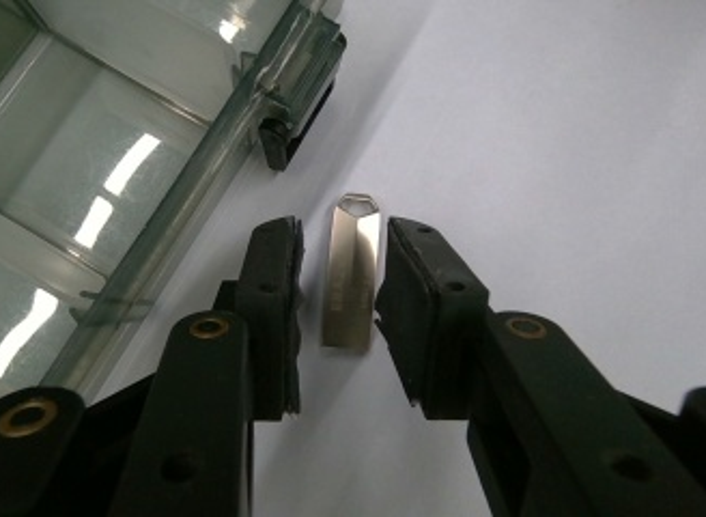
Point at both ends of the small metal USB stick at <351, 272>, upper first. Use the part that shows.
<359, 194> and <343, 352>
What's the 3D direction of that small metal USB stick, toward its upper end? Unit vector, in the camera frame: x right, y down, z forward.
x=0.10, y=-0.99, z=0.10
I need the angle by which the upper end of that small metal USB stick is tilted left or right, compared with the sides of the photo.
6° right
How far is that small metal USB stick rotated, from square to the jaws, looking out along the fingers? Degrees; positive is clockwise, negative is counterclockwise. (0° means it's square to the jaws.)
7
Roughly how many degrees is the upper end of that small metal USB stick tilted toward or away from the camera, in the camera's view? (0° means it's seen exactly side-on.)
4° away from the camera
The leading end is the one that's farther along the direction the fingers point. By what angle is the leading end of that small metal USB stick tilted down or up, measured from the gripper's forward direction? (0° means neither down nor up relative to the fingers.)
66° up
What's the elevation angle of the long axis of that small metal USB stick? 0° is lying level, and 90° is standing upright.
3°
